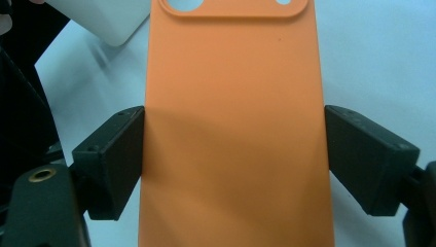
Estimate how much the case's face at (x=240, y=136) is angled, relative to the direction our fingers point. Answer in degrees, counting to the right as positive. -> 1
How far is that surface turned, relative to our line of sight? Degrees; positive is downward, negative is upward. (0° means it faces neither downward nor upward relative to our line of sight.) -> -4
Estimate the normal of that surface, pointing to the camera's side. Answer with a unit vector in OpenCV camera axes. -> x=0.03, y=-0.12, z=-0.99
